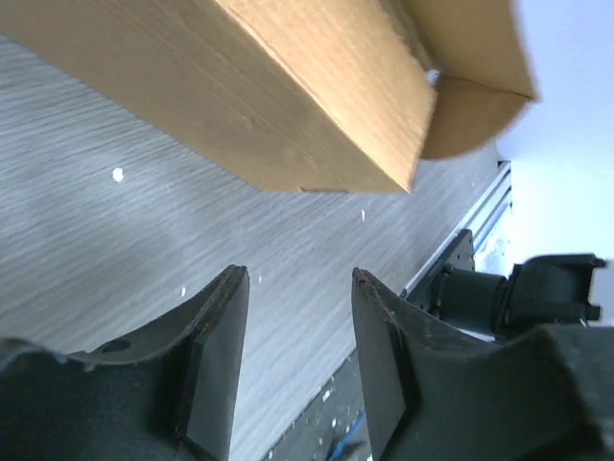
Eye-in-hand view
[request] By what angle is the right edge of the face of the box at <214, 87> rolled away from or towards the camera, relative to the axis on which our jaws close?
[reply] towards the camera by 16°
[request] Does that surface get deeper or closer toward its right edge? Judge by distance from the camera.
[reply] closer
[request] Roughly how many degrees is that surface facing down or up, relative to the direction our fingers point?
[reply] down by 26°
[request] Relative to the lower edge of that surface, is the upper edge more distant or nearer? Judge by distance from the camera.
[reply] nearer
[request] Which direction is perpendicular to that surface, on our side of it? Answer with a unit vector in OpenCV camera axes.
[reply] [-0.28, 0.93, -0.24]
